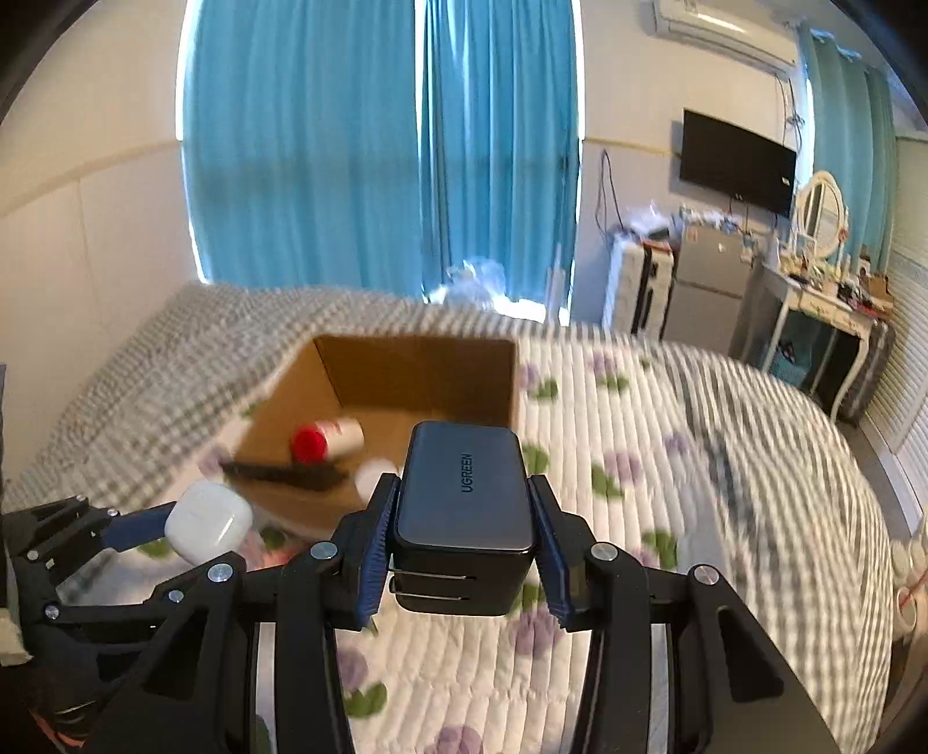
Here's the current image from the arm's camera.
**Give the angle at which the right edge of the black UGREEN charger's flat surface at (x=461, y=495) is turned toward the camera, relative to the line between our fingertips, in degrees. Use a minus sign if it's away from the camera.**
-3

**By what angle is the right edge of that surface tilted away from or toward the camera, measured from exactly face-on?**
4° away

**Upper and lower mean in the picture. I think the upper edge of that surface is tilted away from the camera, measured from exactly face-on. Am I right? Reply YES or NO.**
YES

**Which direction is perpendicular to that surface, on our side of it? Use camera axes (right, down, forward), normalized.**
(0.05, -0.89, -0.46)

